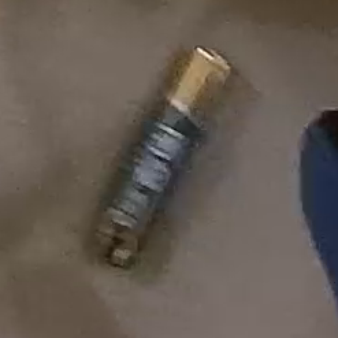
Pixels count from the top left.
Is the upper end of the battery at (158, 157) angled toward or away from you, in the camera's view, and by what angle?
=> 7° toward.
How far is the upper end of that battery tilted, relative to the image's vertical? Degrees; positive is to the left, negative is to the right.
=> -27
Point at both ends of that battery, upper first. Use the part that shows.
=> (212, 49) and (102, 264)
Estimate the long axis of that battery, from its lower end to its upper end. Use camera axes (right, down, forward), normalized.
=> x=0.44, y=-0.89, z=-0.13
